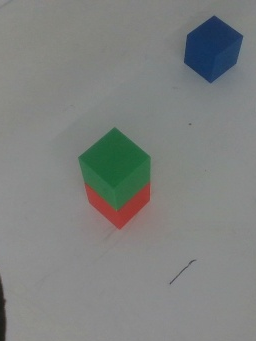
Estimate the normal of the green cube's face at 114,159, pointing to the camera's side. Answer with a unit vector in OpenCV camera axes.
x=-0.03, y=-0.48, z=-0.88
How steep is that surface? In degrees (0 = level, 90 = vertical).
4°.
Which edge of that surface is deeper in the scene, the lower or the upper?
Upper.
